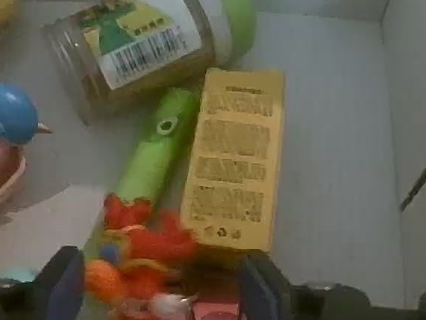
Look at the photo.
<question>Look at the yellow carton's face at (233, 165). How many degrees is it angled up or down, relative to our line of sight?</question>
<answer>up by 27 degrees</answer>
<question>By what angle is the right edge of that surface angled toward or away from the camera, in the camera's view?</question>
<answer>away from the camera by 3 degrees</answer>
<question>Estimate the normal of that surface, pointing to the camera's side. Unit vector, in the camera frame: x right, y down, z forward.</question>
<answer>x=0.02, y=-0.46, z=-0.89</answer>
